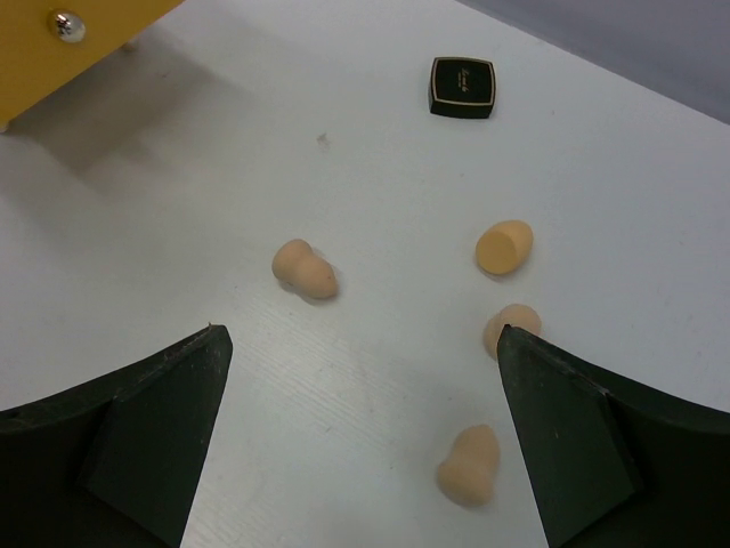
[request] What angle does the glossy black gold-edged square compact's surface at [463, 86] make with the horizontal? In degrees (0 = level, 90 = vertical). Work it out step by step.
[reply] Normal (right, down, forward): (0.02, -0.36, -0.93)
Up: (0.03, -0.38, -0.92)
Result: 1 degree.
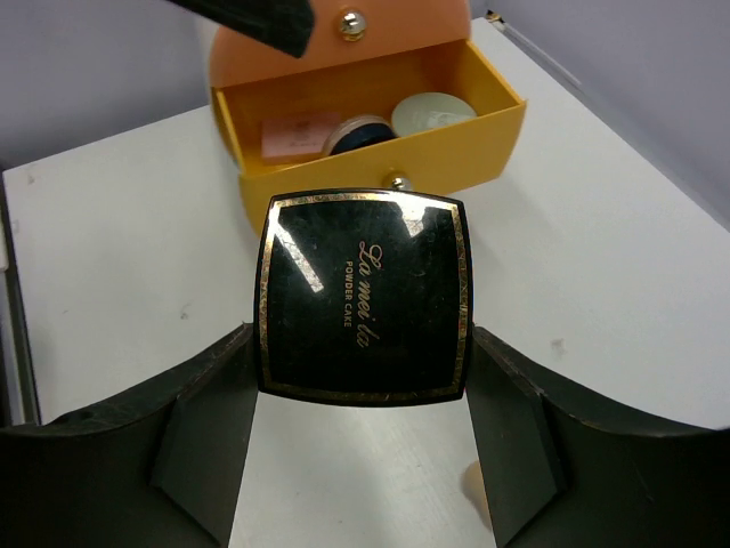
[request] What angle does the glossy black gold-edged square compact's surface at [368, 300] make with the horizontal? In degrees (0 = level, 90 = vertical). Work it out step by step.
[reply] Normal (right, down, forward): (0.05, -0.08, -1.00)
Up: (0.01, -0.52, -0.86)
Result: 26 degrees.
